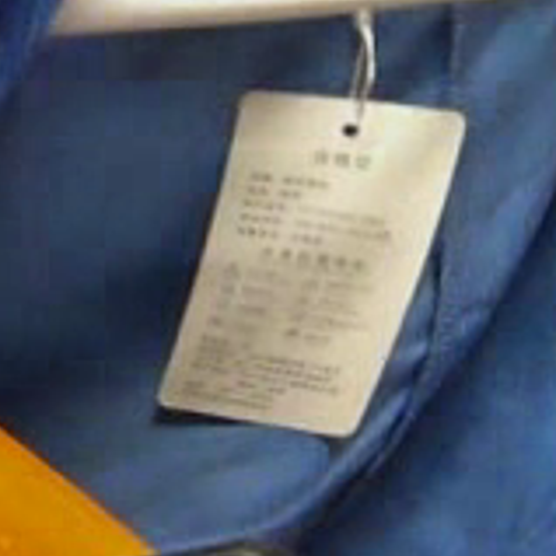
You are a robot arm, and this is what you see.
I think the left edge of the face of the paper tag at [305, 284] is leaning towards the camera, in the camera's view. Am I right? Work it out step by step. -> Normal (right, down, forward): [0.17, 0.40, -0.90]
Result: yep
